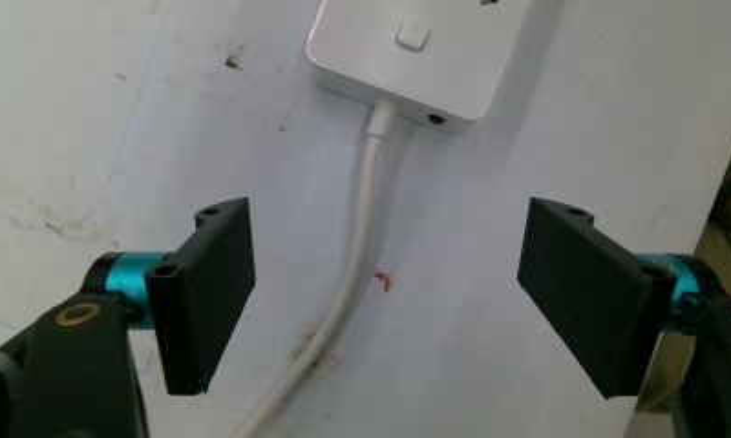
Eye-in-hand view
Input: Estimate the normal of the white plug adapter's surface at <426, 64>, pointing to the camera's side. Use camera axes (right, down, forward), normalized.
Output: x=0.04, y=0.00, z=-1.00
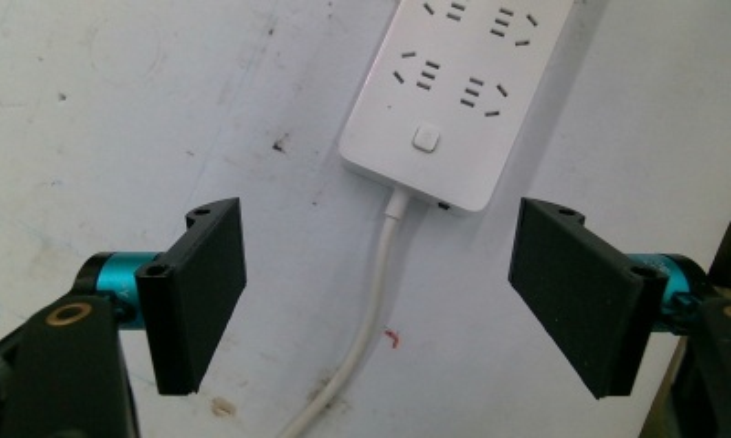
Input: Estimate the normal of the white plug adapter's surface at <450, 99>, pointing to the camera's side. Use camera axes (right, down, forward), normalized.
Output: x=-0.03, y=-0.09, z=-1.00
